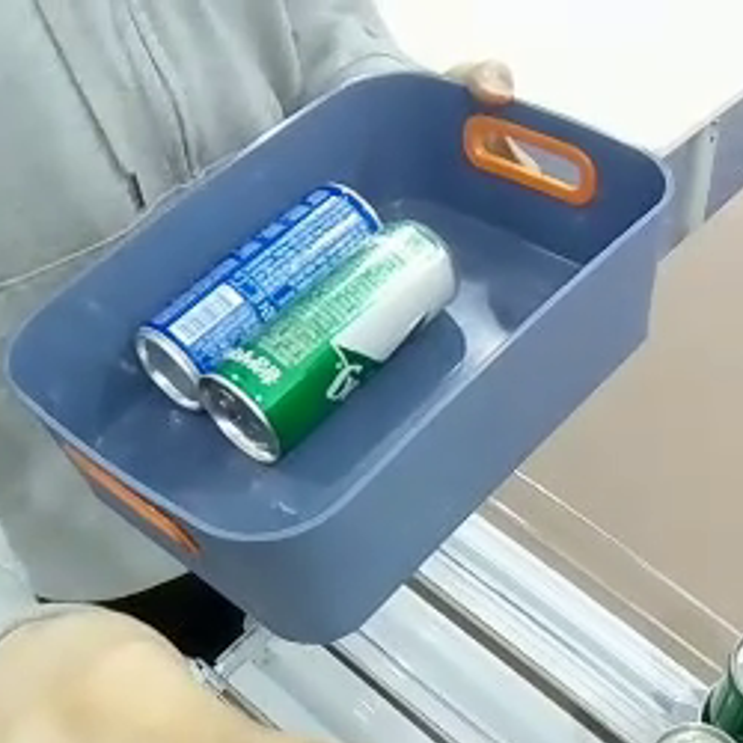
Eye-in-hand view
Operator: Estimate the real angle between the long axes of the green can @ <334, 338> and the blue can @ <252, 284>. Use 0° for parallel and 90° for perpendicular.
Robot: 3°
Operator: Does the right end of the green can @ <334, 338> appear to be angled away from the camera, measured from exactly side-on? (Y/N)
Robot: Y
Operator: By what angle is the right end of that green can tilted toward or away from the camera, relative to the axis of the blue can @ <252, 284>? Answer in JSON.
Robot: {"direction": "none", "degrees": 0}
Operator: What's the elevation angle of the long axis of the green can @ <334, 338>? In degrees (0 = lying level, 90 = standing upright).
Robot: 2°
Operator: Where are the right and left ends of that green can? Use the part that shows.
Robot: <440, 241> and <230, 438>
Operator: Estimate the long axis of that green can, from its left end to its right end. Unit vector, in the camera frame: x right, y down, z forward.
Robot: x=0.64, y=-0.63, z=0.43
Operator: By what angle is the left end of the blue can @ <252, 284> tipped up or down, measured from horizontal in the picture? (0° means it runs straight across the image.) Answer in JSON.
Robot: {"direction": "down", "degrees": 38}
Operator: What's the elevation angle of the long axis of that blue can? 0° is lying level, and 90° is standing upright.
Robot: 0°
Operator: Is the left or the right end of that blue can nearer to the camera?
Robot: left
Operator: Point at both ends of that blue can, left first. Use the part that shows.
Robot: <144, 372> and <364, 200>
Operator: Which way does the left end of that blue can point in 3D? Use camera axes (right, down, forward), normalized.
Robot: x=-0.68, y=0.59, z=-0.44
